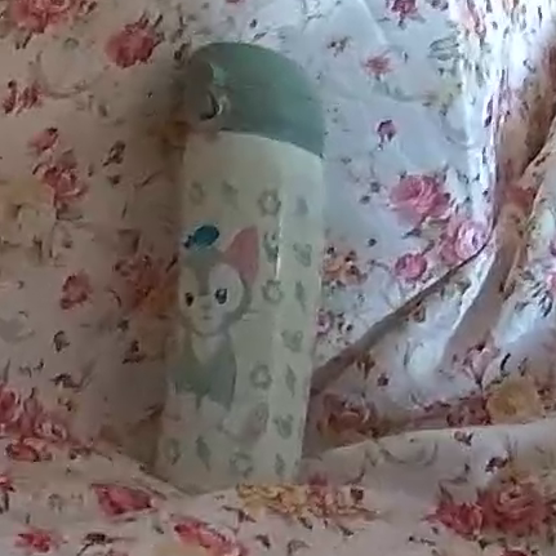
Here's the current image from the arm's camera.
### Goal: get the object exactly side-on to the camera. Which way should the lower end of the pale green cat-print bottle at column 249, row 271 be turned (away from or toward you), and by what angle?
turn it 6 degrees away from me

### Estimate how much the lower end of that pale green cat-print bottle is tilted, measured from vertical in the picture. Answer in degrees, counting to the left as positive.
3

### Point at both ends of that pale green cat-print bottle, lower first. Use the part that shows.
column 224, row 499 and column 251, row 45

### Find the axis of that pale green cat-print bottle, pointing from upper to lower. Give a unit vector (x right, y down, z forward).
[-0.13, 0.99, -0.10]

